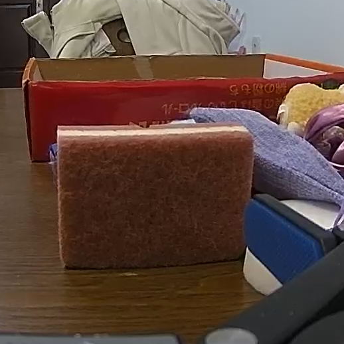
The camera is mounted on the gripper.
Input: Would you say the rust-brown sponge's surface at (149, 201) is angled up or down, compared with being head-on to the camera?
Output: Down.
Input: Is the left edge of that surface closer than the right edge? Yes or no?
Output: Yes.
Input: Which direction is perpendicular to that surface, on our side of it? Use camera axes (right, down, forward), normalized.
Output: (0.18, 0.27, -0.95)
